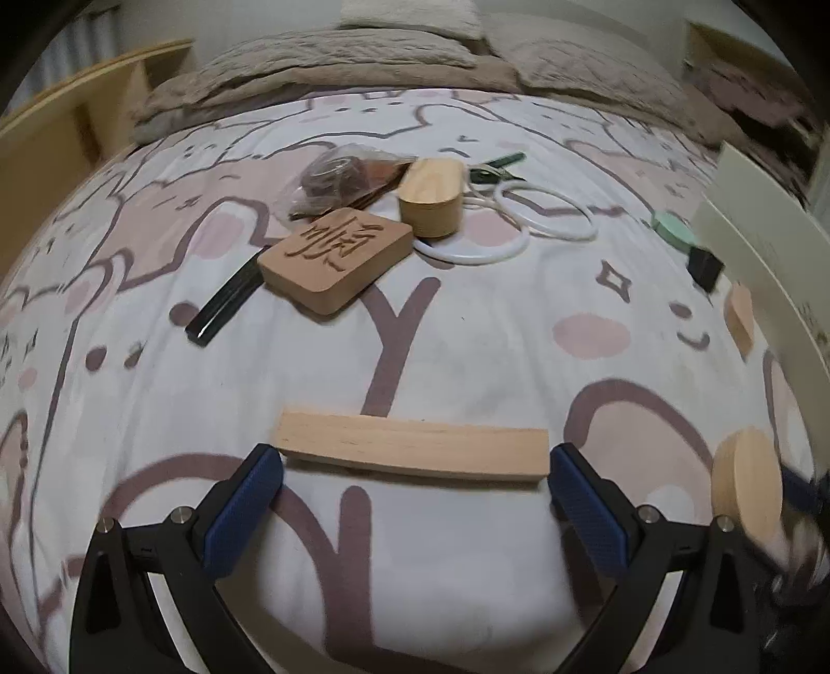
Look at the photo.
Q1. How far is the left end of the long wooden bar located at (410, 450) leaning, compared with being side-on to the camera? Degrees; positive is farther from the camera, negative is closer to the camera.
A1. 6

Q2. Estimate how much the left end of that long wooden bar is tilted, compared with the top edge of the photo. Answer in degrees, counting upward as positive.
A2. 6

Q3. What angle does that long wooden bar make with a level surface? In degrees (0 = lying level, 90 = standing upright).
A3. 2°

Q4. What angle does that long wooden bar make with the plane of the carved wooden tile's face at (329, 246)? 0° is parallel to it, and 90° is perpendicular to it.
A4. 1°

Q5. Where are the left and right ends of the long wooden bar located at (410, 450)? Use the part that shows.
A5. (272, 428) and (548, 459)

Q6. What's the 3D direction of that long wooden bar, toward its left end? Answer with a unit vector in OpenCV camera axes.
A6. (-0.99, -0.08, 0.10)

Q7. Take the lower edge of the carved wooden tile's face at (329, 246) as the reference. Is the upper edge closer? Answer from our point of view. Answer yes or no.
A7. No

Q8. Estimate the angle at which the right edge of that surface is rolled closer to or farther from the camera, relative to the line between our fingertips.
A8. 2° closer to the camera

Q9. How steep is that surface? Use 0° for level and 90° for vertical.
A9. 5°

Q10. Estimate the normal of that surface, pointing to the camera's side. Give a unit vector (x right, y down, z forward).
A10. (-0.02, -0.67, -0.75)

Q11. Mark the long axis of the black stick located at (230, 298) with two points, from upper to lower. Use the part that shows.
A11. (270, 256) and (192, 343)

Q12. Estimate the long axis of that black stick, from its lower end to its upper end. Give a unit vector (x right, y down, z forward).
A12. (0.39, -0.73, 0.56)

